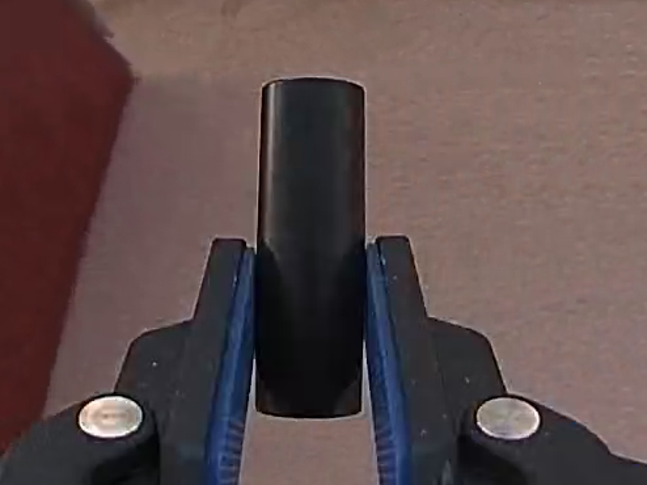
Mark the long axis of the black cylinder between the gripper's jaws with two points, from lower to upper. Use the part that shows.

x=311, y=417 and x=310, y=78

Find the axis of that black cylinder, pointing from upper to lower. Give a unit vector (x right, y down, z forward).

(0.00, 0.99, -0.12)

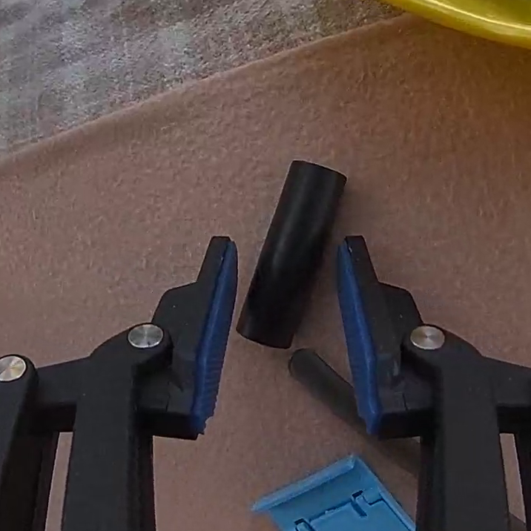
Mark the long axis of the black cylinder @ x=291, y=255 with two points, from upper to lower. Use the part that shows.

x=320, y=165 and x=261, y=344

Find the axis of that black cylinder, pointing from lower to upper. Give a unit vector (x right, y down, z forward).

(0.31, -0.94, -0.12)

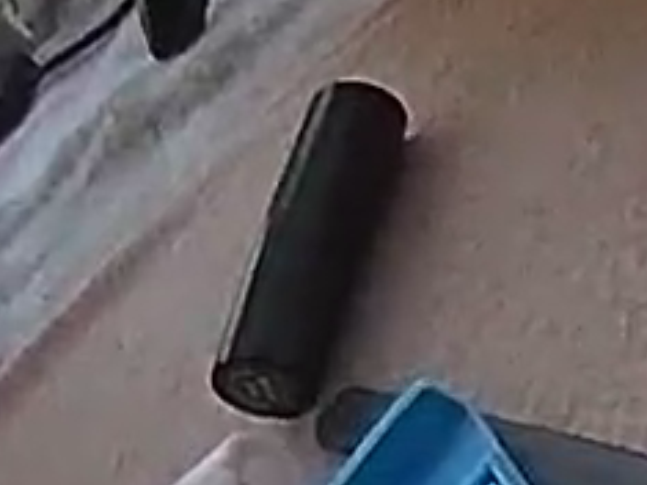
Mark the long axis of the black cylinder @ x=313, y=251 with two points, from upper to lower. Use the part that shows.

x=373, y=84 and x=261, y=421

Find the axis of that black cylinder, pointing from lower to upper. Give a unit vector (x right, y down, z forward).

(0.24, -0.80, 0.54)

